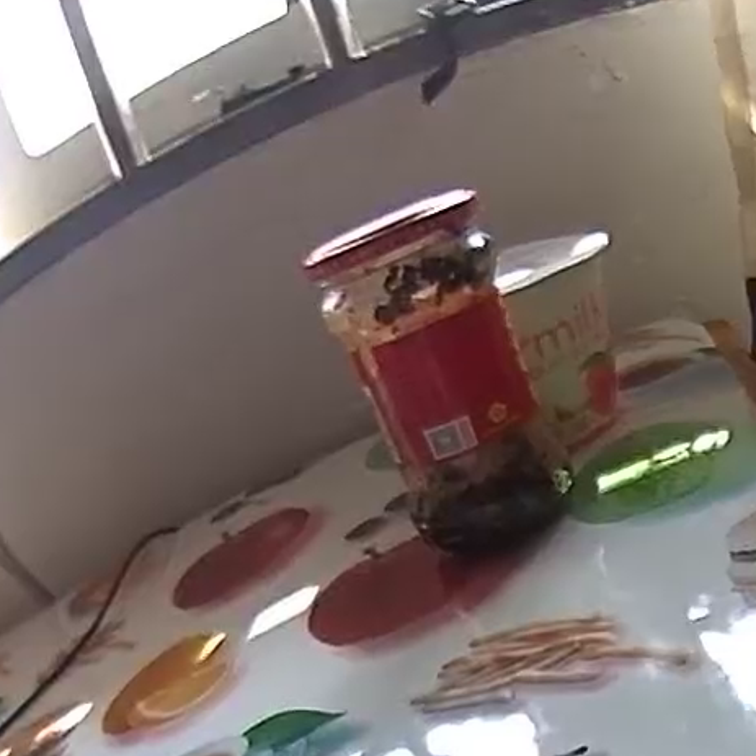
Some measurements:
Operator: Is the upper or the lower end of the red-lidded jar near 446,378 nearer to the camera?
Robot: upper
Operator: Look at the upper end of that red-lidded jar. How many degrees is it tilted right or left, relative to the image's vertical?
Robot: 20° left
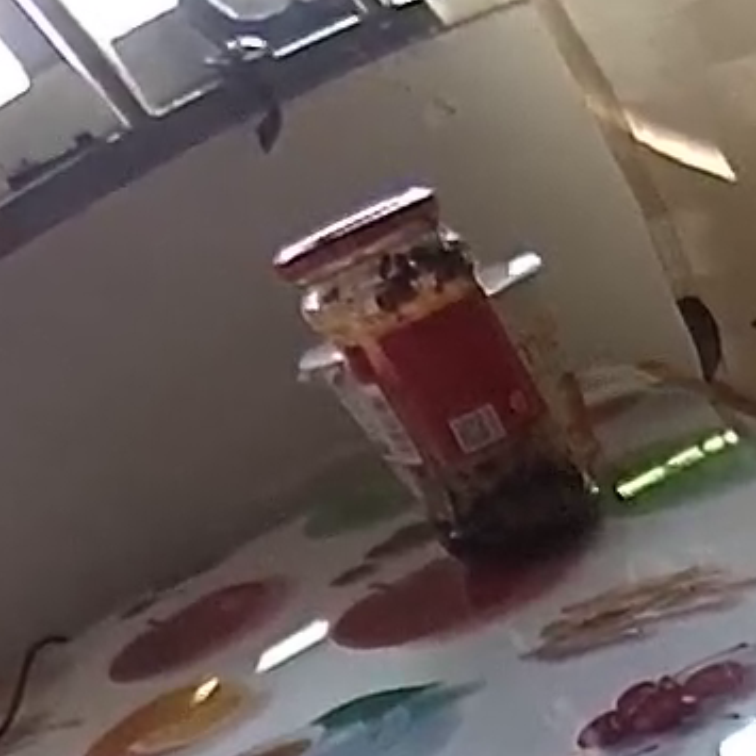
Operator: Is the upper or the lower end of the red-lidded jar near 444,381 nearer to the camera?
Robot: upper
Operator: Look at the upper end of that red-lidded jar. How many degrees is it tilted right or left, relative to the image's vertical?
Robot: 27° left
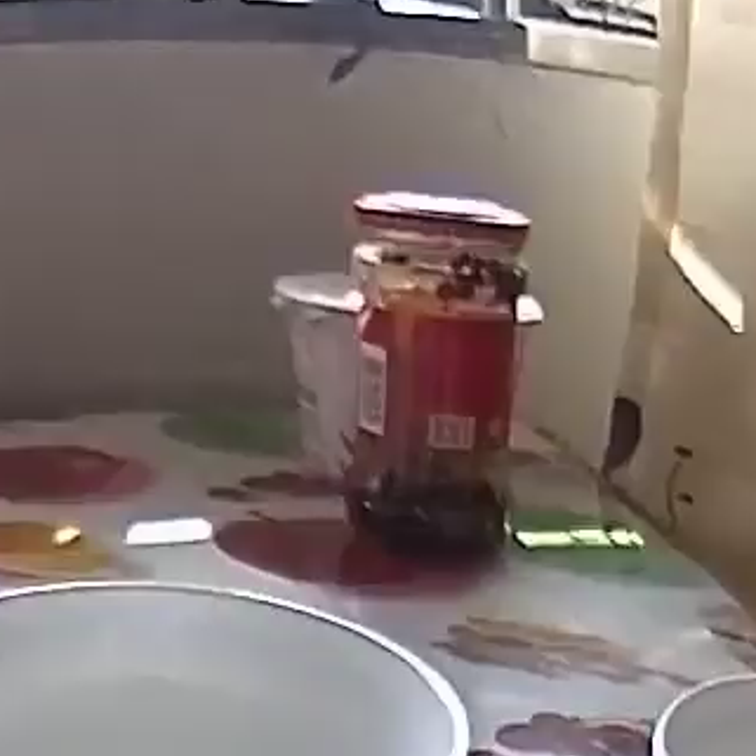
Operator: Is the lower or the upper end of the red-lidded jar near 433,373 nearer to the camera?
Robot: upper
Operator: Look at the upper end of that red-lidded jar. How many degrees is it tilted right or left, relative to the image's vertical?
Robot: 1° right
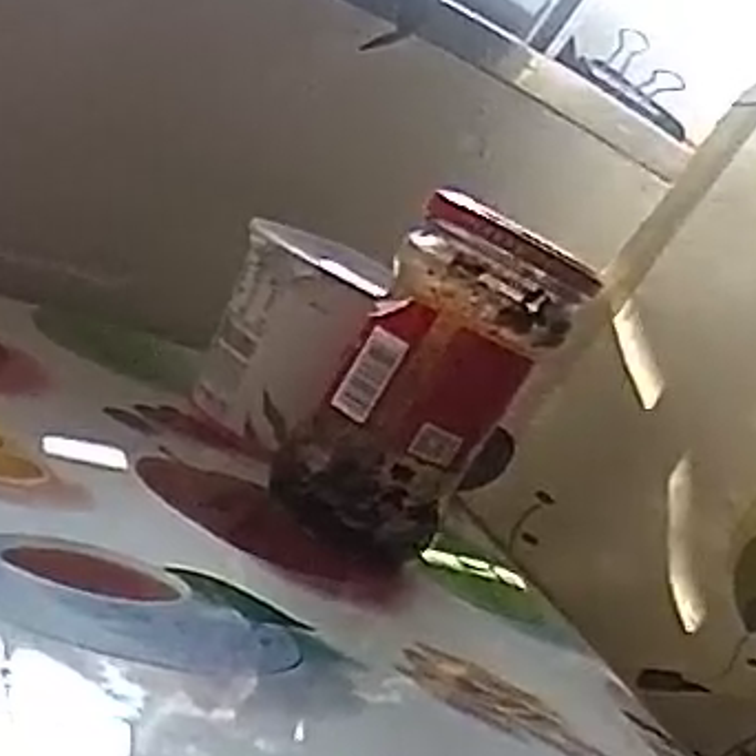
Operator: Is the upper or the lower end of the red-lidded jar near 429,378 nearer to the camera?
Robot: upper
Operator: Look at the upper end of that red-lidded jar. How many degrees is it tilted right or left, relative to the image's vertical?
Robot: 30° right
